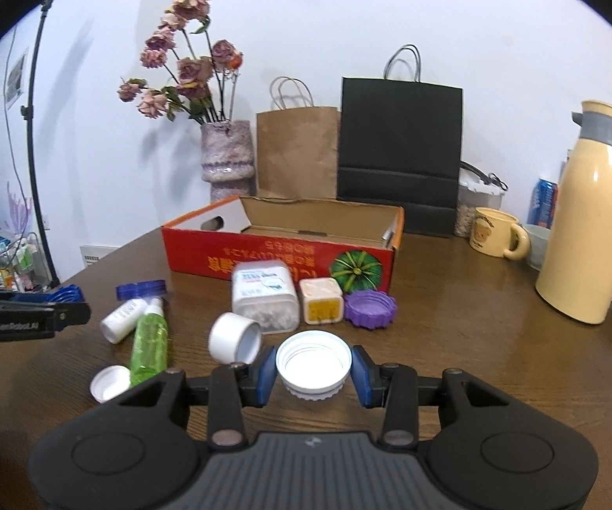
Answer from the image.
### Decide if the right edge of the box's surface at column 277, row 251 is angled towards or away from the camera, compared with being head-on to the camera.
Towards the camera.

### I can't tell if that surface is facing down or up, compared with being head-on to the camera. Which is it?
Down.

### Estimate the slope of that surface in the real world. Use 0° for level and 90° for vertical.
87 deg.

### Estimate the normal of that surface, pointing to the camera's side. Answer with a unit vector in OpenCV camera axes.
[-0.33, 0.40, -0.86]

